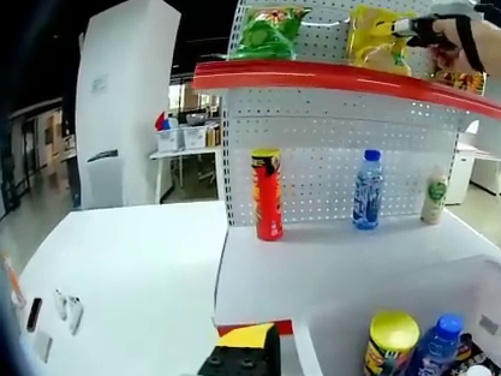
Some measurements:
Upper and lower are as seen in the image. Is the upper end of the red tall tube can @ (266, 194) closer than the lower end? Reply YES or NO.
YES
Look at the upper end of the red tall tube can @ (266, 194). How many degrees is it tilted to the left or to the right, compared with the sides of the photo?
Left by 3 deg
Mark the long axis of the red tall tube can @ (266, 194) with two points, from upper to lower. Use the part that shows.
(265, 149) and (270, 240)
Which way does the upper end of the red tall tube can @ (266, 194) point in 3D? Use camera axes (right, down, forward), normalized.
x=-0.08, y=-0.94, z=-0.32
